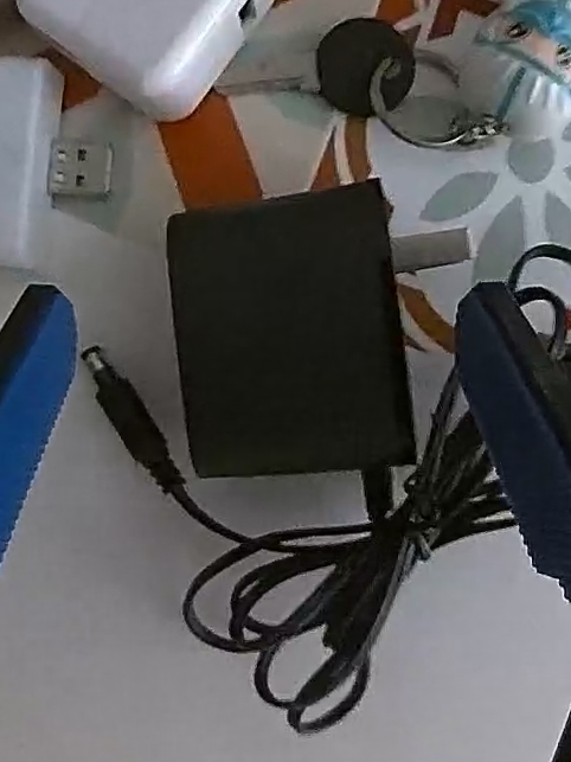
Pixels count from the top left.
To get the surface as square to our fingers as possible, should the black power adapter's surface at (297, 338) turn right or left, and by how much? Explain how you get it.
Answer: Normal (right, down, forward): x=-0.15, y=0.10, z=-0.98
Fingers: x=-0.03, y=-0.59, z=0.81
Result: Turn it right by 12 degrees.
